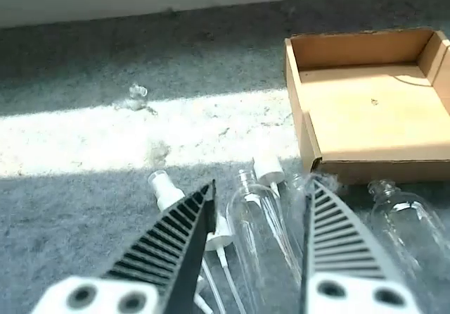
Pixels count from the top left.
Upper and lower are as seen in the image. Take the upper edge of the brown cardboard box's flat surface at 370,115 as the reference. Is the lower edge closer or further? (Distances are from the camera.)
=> Closer
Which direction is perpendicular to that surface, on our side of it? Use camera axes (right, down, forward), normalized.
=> (-0.05, -0.56, -0.83)
